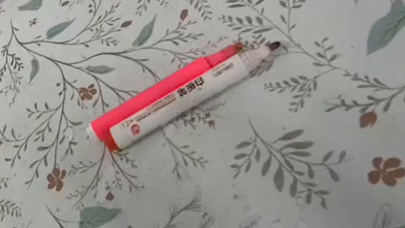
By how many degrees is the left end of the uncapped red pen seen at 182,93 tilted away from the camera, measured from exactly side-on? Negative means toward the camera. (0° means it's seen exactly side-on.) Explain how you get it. Ends: left 96,141; right 278,39
Axis, right to left (right, down, forward): [-0.88, 0.48, -0.02]
Result: 0
